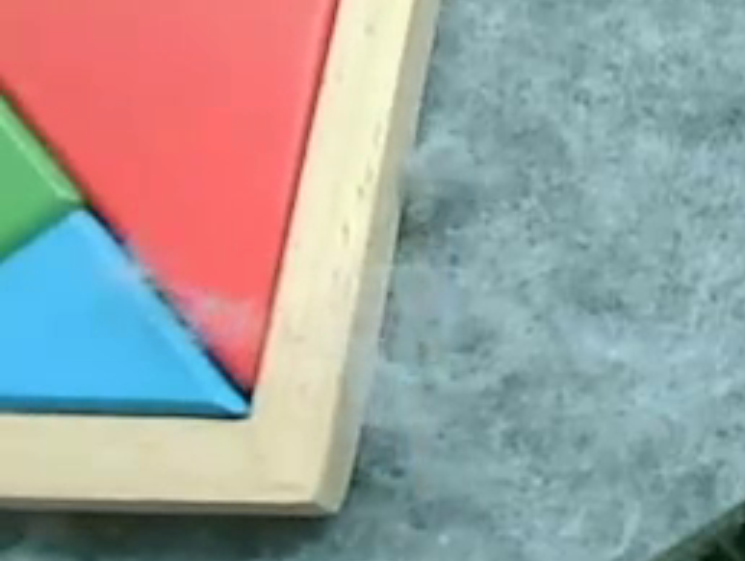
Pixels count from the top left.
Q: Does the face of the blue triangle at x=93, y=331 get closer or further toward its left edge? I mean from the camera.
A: further
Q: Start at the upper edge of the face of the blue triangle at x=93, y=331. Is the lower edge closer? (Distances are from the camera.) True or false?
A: true
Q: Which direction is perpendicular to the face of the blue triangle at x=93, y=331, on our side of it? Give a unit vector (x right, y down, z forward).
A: x=-0.32, y=-0.35, z=-0.88
